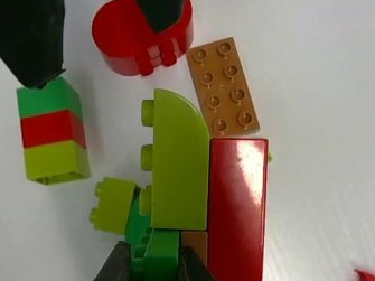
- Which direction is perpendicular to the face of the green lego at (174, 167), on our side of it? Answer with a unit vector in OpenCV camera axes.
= x=-0.02, y=-0.02, z=-1.00
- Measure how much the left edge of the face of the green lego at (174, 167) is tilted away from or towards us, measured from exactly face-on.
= Away from us by 3°.
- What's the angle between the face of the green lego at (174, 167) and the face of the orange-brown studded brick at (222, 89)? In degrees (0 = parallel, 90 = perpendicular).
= 13°.
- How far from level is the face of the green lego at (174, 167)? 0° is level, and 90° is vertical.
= 12°.
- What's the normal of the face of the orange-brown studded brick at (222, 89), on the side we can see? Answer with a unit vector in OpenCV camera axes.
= x=-0.03, y=-0.25, z=-0.97
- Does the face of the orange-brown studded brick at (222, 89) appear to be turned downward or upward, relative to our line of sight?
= Upward.
